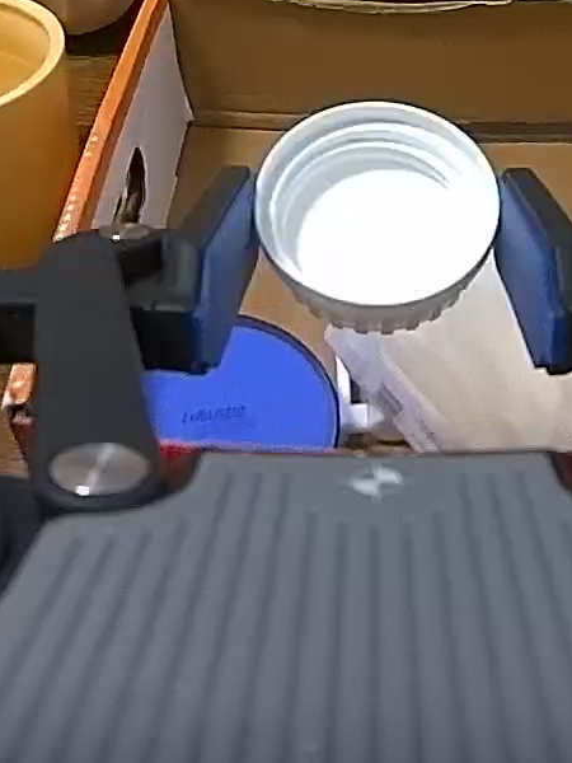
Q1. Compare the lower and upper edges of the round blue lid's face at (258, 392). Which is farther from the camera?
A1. Upper

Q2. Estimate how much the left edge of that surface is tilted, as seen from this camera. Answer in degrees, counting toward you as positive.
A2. 0

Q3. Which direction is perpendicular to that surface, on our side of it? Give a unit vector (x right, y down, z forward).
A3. [0.02, -0.55, -0.84]

